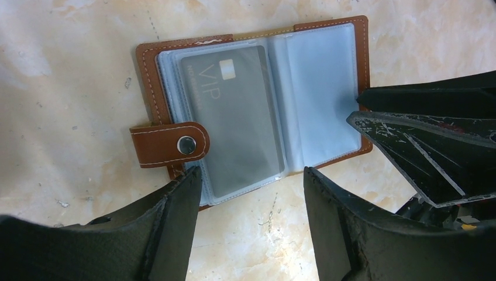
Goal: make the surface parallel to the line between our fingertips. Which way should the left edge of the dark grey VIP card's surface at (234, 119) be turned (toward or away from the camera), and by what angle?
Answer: Turn it away from the camera by 25°
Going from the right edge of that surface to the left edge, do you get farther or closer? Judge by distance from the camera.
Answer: Closer
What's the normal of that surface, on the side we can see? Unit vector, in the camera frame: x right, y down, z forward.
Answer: (0.41, 0.15, -0.90)
